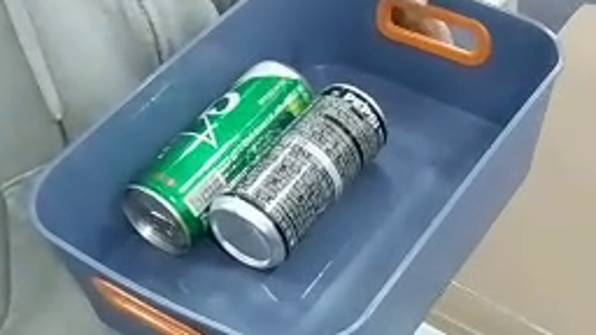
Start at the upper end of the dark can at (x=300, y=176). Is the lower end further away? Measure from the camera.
no
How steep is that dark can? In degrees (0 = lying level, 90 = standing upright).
2 degrees
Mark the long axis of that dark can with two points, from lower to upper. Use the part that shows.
(x=228, y=252) and (x=374, y=101)
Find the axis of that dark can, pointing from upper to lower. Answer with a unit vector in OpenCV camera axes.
[-0.59, 0.61, -0.53]
